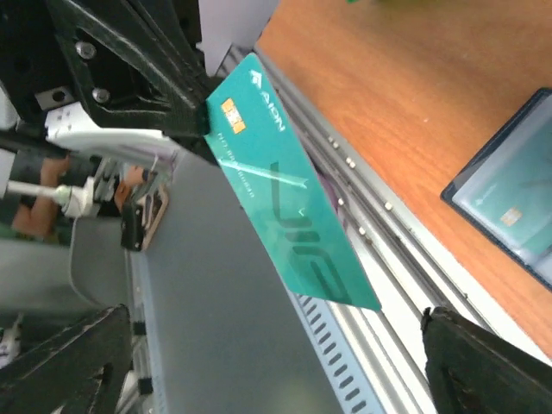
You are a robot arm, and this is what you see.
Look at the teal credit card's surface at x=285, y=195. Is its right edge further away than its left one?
Nope
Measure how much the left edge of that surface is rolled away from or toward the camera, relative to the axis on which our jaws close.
45 degrees away
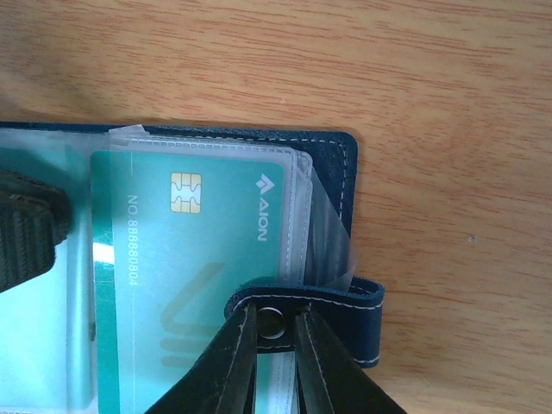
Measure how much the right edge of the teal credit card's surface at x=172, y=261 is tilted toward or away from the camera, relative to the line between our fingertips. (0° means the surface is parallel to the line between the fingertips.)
3 degrees toward
